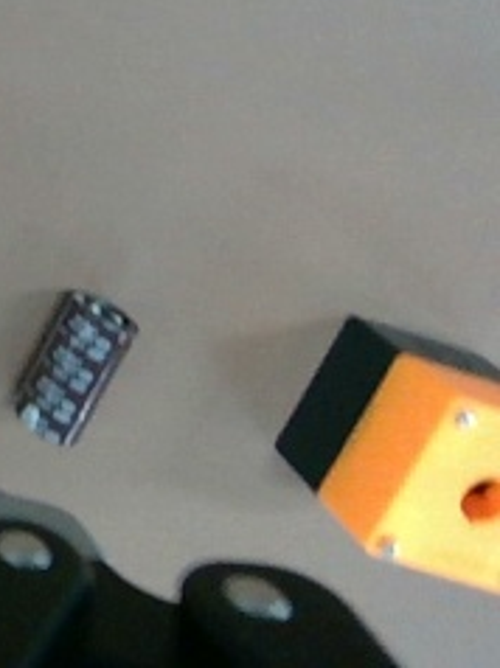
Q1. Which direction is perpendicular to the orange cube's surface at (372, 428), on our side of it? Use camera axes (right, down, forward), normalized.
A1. (-0.75, -0.18, -0.63)

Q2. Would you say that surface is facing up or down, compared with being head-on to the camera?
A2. up

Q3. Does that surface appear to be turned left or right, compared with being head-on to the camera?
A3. left

